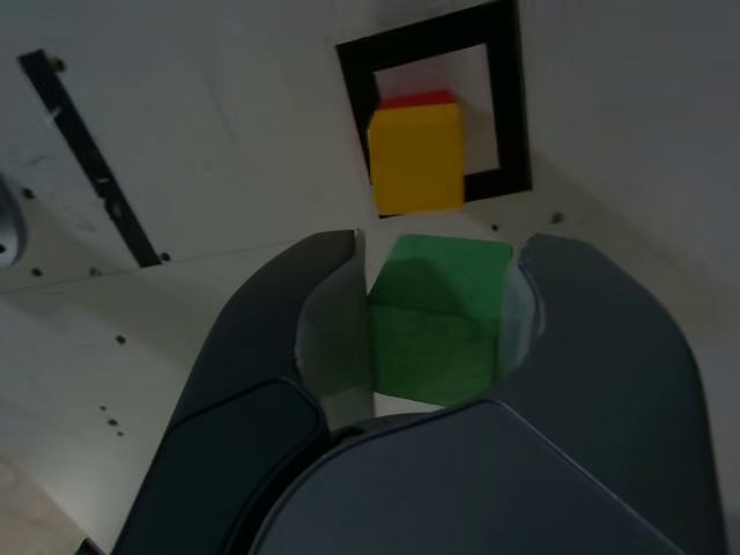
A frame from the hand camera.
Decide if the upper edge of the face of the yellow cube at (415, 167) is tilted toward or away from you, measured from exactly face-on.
Toward me.

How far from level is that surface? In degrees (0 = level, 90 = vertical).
4 degrees.

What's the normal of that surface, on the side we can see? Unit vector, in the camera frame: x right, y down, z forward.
[-0.15, 0.46, -0.87]

